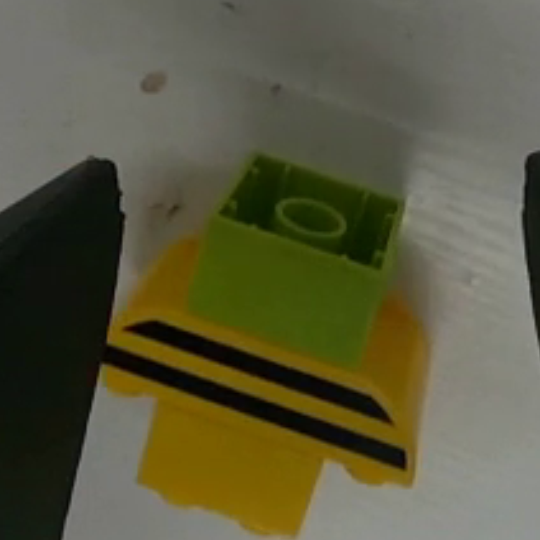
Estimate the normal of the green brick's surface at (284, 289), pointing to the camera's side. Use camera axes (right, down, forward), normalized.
[-0.19, 0.41, -0.89]
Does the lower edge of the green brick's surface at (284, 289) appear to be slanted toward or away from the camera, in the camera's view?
away from the camera
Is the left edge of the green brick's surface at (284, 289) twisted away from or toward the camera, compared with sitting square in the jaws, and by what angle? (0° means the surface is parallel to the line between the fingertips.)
away from the camera by 6°
